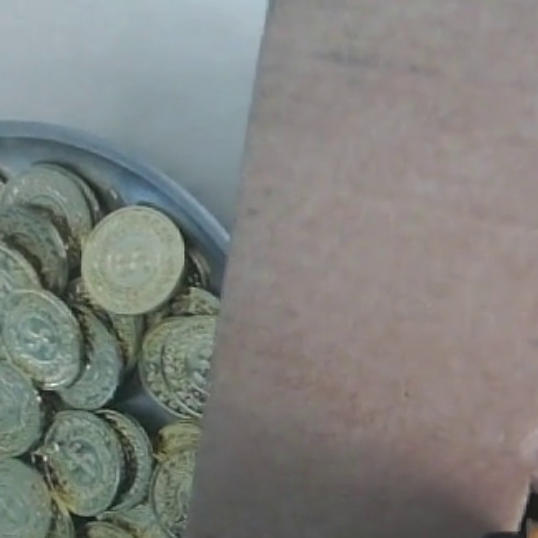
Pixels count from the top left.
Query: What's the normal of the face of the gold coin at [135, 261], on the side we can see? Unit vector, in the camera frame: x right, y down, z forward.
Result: (-0.47, -0.16, -0.87)
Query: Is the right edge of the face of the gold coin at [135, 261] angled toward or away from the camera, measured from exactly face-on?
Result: Toward.
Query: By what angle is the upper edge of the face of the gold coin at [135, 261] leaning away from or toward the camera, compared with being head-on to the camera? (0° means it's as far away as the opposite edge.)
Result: 12 deg away.
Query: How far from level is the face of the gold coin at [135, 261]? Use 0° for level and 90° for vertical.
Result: 8 deg.
